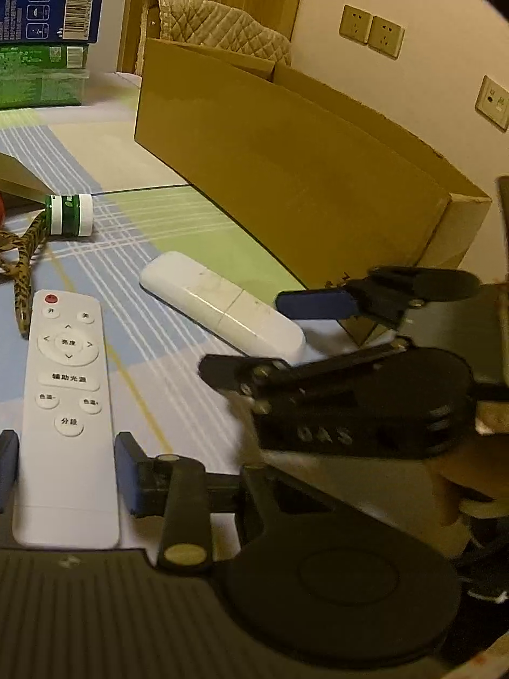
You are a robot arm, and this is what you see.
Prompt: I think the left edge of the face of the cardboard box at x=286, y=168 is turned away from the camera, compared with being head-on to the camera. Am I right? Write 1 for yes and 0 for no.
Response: 1

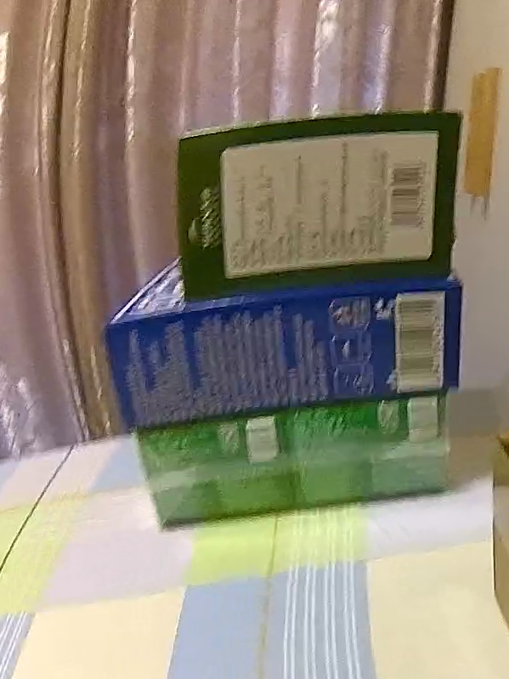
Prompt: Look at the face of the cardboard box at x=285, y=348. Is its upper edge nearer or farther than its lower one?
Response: nearer

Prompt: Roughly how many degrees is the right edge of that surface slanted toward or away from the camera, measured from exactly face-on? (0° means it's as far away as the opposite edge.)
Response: 5 deg toward the camera

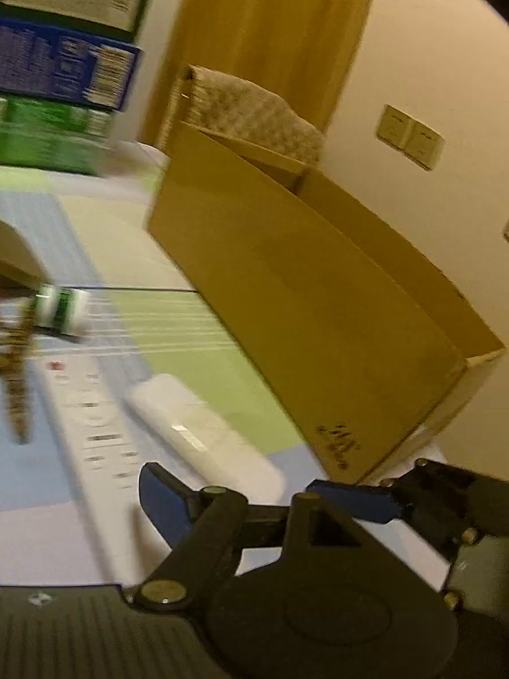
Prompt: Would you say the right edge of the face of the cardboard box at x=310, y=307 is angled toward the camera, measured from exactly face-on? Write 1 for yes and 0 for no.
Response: 1

